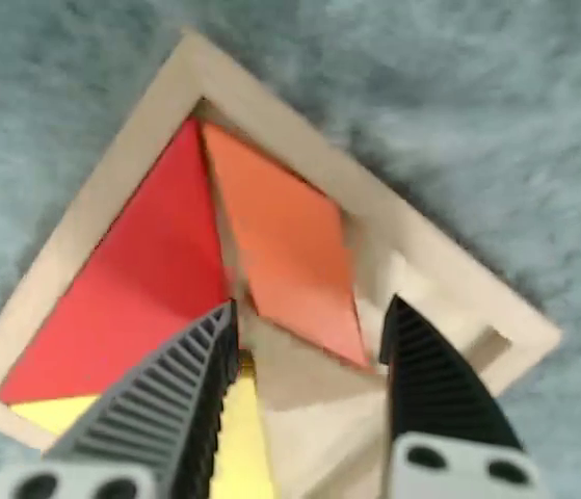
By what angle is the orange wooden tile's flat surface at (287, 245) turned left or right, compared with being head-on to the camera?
2° right
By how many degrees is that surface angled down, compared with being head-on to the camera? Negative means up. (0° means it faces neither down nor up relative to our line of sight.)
21
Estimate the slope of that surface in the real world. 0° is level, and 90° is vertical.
2°
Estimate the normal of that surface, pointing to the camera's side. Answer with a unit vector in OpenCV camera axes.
(0.04, 0.36, -0.93)
